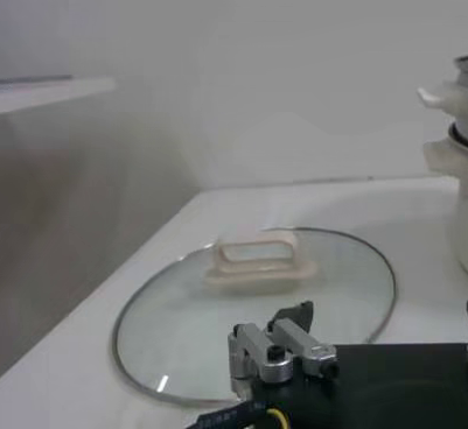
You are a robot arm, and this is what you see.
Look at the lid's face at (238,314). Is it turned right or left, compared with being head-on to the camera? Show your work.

Normal (right, down, forward): (-0.19, -0.90, -0.39)
Result: Left.

